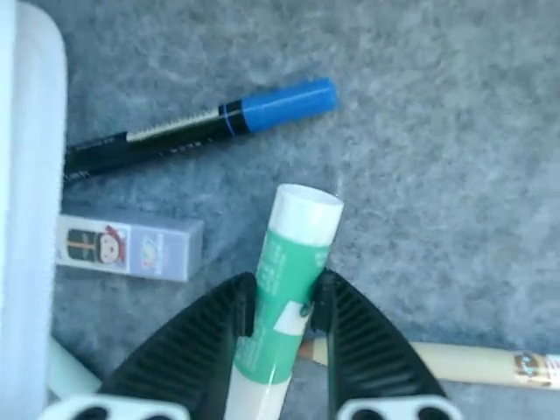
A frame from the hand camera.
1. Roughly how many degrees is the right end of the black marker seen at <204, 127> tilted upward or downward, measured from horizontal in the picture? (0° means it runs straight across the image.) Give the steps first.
Ends: right <335, 88>; left <59, 171>
Result: Upward by 17°
